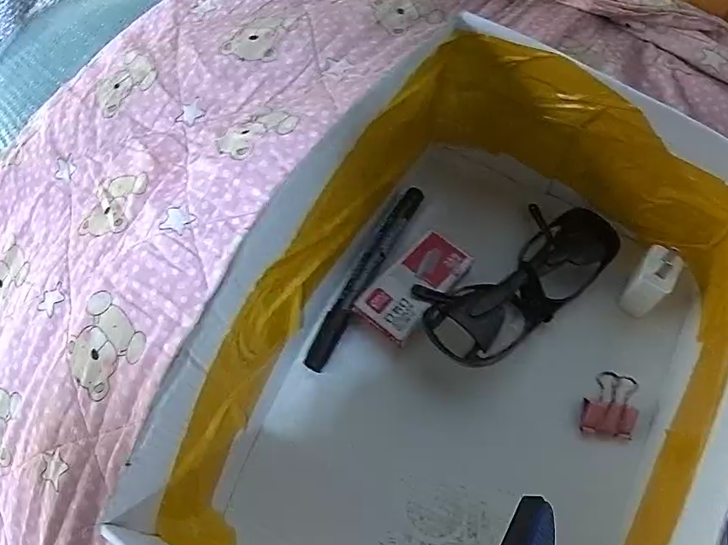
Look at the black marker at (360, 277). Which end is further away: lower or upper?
The upper end.
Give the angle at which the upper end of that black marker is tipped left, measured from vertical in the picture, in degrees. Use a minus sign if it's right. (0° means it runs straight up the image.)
-31
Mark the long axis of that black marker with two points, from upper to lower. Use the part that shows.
(418, 189) and (310, 369)
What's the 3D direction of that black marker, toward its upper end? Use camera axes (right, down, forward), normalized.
x=0.49, y=-0.79, z=0.37
